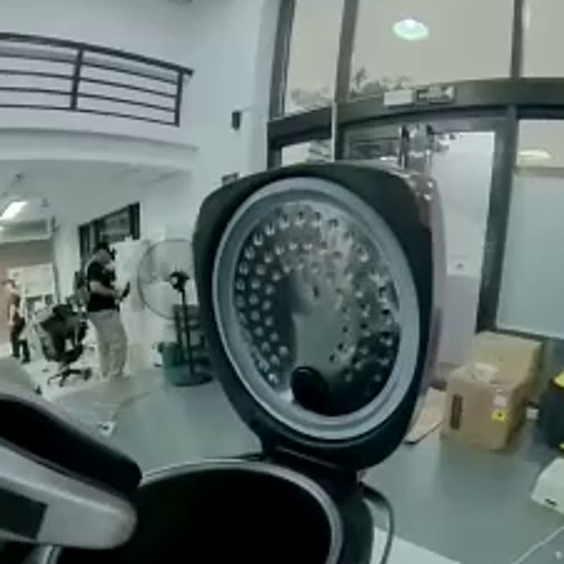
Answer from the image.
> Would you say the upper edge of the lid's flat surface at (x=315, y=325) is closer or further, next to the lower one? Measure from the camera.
closer
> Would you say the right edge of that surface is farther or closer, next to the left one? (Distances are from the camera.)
closer
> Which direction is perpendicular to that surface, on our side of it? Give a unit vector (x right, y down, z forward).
x=-0.69, y=0.14, z=-0.71
